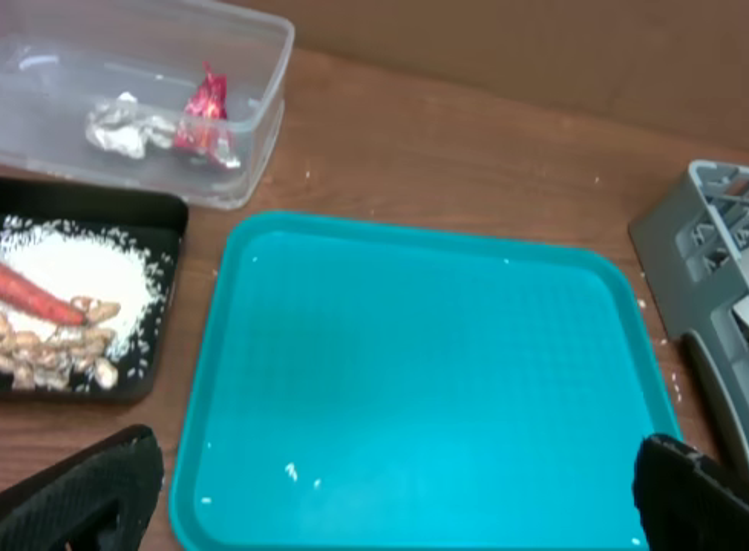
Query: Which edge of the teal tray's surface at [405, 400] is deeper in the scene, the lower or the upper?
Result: upper
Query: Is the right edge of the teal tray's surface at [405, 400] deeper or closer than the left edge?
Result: deeper
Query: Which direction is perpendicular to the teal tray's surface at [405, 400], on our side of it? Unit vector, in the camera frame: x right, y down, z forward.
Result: x=0.17, y=-0.57, z=-0.81
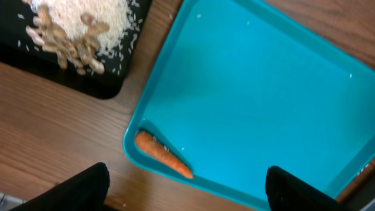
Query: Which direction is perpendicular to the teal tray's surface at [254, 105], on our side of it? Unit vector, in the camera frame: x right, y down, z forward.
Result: x=0.05, y=0.34, z=-0.94
